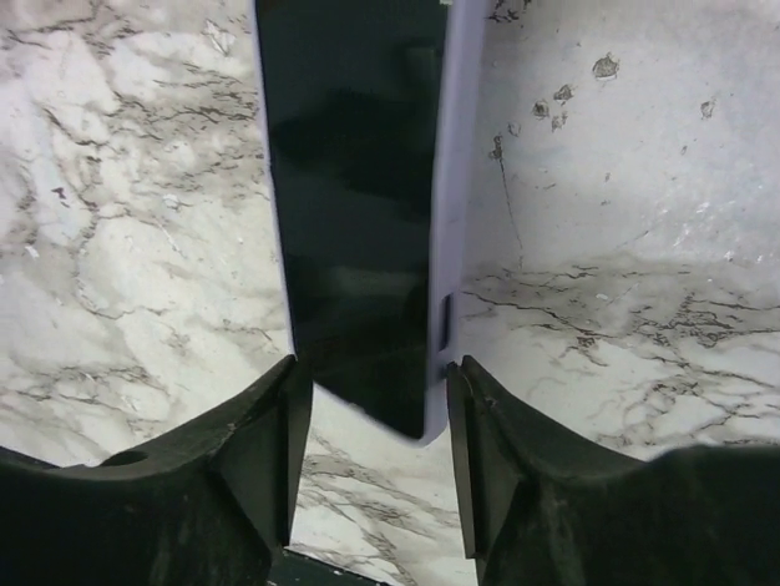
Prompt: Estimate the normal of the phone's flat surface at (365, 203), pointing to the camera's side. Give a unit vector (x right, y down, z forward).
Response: [-0.52, 0.36, -0.77]

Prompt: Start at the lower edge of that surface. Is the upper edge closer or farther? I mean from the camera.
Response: closer

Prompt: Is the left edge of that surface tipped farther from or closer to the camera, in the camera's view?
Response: farther from the camera

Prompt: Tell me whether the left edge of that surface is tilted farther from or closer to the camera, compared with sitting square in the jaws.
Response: farther from the camera

